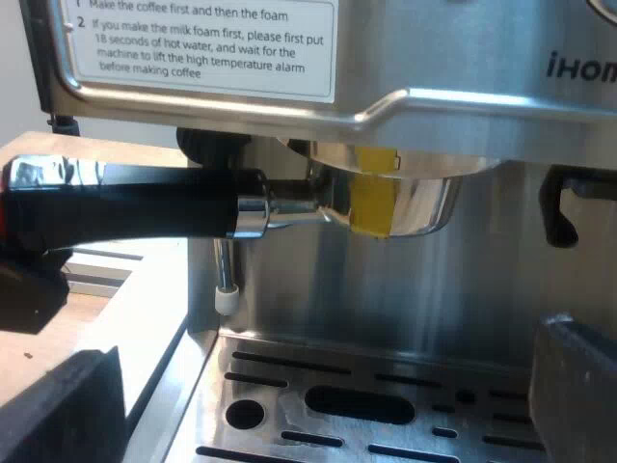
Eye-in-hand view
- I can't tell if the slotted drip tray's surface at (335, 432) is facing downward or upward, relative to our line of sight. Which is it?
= up
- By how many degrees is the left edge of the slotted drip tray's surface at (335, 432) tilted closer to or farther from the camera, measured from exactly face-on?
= 5 degrees closer
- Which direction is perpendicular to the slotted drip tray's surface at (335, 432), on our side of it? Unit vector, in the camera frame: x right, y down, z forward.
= [0.03, -0.87, -0.49]
